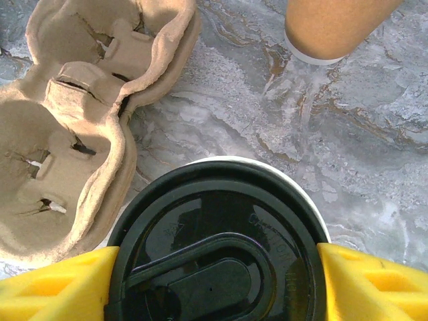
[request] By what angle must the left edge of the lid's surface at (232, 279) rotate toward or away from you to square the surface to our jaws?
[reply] Turn it 1° toward me
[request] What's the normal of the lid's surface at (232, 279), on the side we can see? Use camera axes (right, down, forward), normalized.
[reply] (-0.03, -0.22, -0.97)
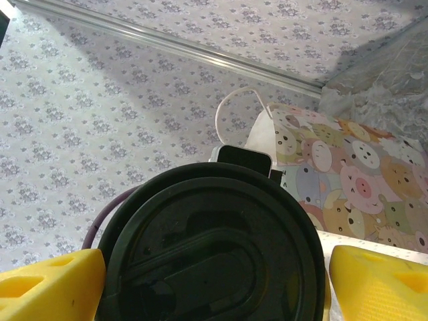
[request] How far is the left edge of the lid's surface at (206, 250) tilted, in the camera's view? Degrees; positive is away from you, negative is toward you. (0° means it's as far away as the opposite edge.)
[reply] -6
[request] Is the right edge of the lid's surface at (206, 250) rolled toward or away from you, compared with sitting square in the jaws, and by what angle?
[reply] 8° away
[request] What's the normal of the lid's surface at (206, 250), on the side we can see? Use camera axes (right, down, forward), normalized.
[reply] (0.13, -0.21, -0.97)
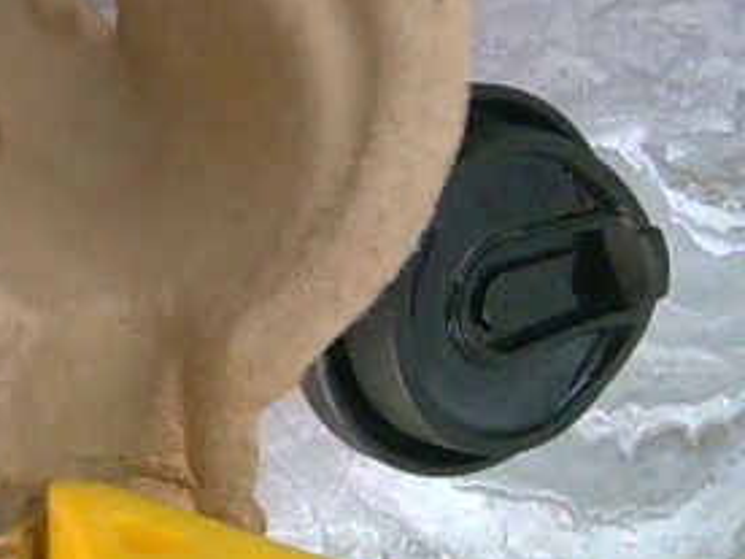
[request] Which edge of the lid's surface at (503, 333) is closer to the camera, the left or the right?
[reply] Left
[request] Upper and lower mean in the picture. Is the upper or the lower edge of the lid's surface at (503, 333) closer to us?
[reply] Upper
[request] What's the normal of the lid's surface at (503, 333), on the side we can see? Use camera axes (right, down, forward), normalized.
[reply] (0.63, 0.19, -0.75)
